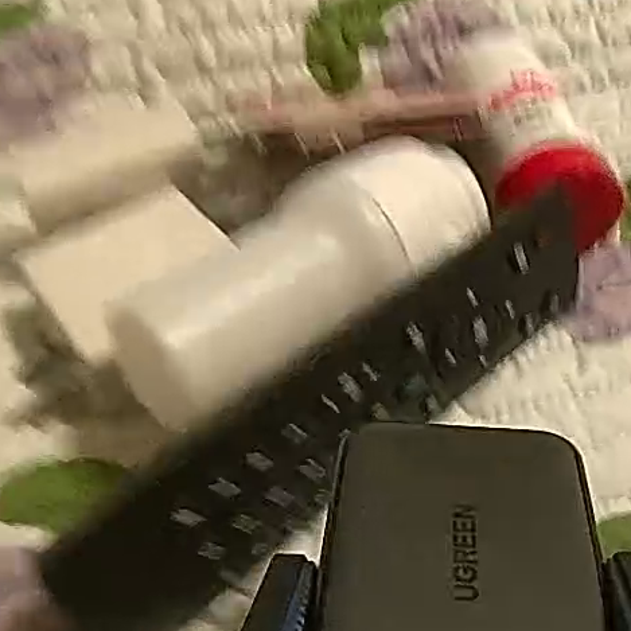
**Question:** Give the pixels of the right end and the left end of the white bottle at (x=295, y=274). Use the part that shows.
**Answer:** (x=460, y=156) and (x=134, y=397)

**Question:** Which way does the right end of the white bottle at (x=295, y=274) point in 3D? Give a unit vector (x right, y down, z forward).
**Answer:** (0.71, -0.56, 0.43)

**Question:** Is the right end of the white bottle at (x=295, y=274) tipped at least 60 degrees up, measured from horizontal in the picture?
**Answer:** No

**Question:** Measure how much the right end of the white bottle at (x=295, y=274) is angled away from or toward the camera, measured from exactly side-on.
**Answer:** 28 degrees away from the camera

